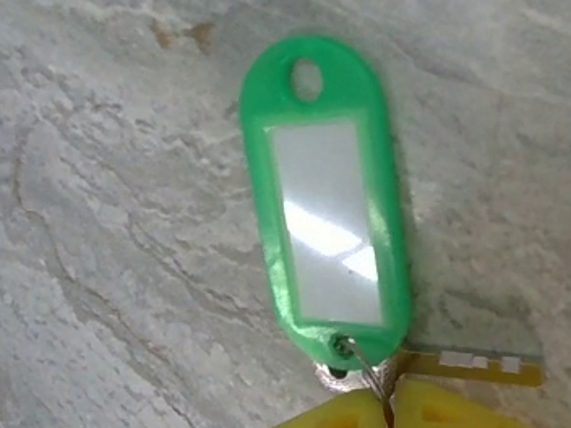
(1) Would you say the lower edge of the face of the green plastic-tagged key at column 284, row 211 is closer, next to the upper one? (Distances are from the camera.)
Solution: no
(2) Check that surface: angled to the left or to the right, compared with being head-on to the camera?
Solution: left
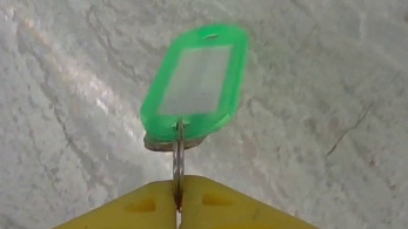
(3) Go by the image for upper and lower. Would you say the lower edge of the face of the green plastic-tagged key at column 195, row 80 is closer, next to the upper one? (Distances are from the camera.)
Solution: yes
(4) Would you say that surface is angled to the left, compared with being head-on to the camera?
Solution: yes
